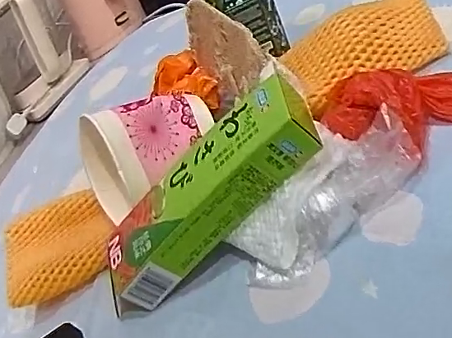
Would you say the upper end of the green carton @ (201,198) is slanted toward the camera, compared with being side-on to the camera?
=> yes
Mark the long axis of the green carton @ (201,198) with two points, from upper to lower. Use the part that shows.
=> (304,102) and (109,303)
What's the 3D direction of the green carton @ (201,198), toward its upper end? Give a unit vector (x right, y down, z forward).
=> (0.69, -0.62, -0.37)
